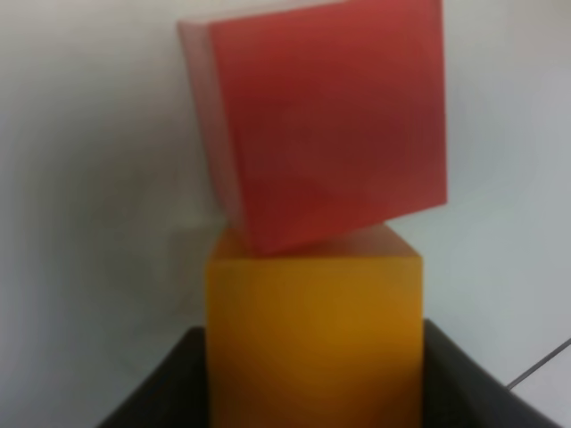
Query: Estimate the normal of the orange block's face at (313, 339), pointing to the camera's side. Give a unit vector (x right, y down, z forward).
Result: x=0.03, y=0.19, z=-0.98
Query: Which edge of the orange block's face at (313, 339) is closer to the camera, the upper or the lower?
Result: Upper
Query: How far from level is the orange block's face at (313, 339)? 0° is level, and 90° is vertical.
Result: 21°
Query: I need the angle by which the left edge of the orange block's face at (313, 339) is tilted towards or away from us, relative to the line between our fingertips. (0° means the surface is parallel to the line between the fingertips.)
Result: 1° towards
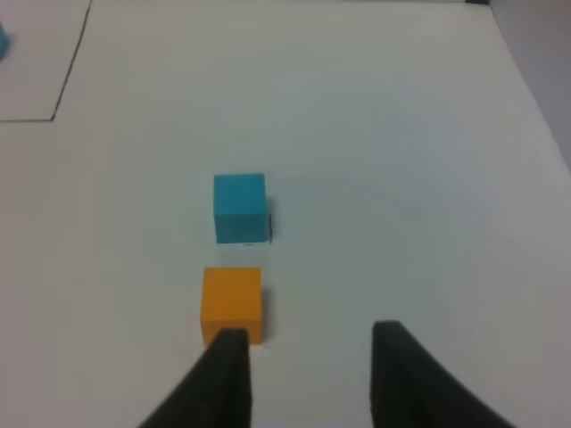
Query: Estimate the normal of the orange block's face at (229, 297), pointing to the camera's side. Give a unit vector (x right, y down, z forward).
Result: x=0.06, y=-0.60, z=-0.80
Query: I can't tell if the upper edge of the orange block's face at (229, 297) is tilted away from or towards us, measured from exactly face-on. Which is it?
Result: Away
